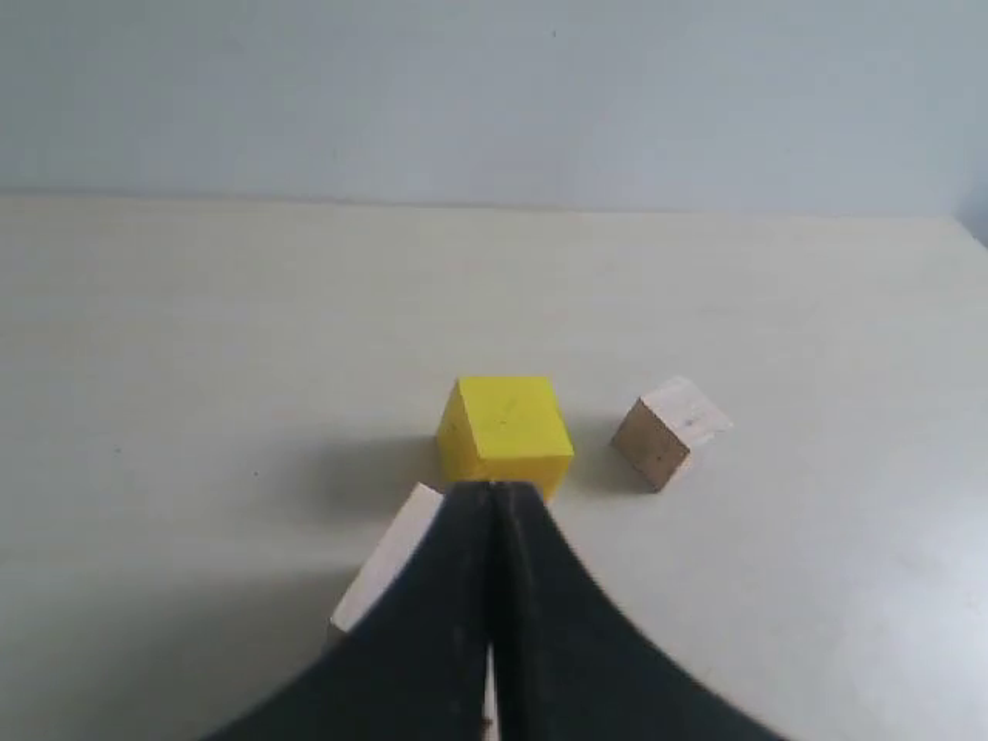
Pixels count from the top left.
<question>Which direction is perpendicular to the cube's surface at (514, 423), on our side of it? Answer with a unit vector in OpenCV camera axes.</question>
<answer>(0.26, -0.66, -0.70)</answer>
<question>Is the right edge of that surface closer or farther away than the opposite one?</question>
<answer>farther away</answer>
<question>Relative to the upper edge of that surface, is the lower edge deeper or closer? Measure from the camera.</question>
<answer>closer</answer>
